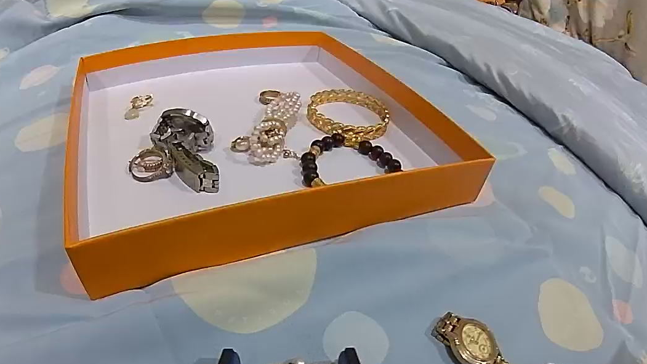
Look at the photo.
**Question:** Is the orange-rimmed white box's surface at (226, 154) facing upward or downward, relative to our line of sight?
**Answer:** up

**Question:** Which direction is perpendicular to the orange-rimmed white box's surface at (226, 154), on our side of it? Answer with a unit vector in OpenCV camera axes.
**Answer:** [0.17, -0.77, -0.61]

